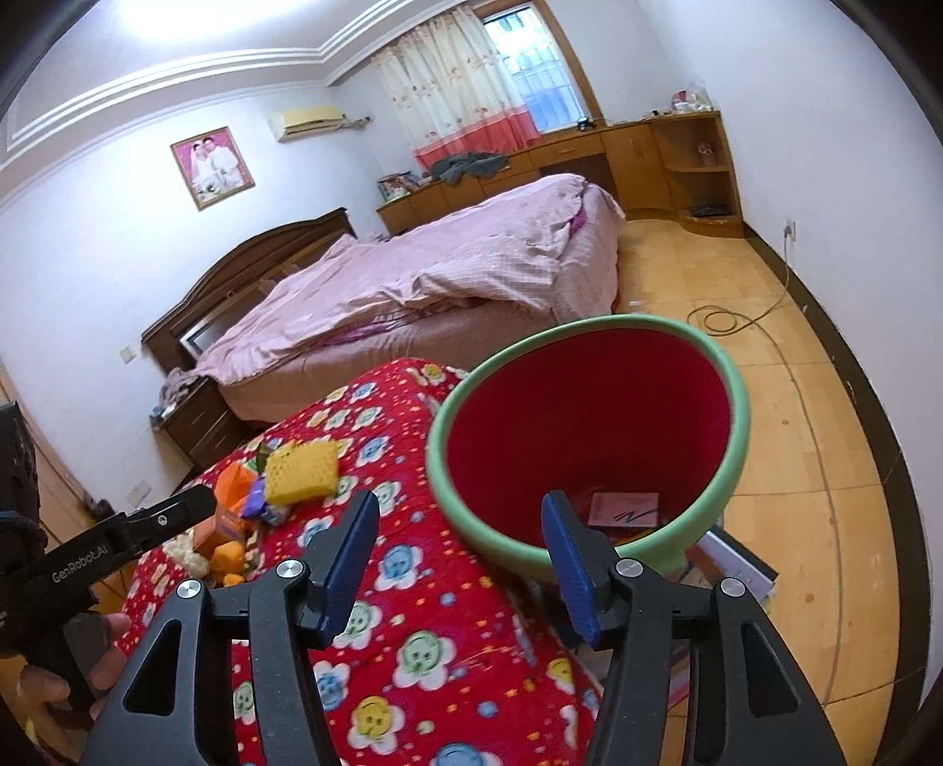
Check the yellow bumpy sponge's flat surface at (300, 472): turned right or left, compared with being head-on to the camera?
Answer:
Left.
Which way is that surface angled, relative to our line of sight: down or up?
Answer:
Up.
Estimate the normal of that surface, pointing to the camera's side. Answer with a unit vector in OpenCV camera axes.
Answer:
x=-0.11, y=-0.68, z=-0.73
